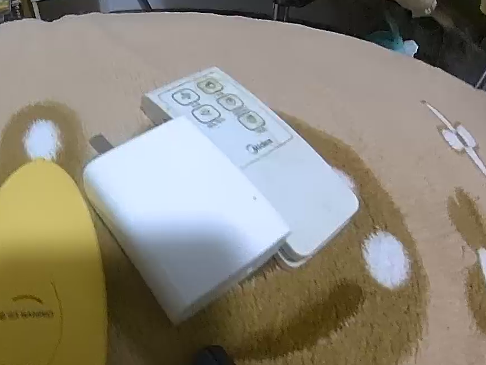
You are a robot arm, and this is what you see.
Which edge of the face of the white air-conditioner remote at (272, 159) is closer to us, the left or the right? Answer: left
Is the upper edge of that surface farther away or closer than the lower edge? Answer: farther away
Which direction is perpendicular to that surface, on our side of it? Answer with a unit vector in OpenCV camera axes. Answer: x=0.26, y=-0.59, z=-0.76
